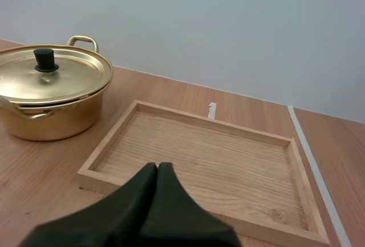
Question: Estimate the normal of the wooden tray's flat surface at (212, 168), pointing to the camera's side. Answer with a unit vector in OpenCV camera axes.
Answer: x=0.15, y=-0.78, z=-0.61

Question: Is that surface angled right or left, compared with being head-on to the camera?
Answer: right

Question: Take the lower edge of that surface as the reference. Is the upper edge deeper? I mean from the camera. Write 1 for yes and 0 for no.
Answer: 1

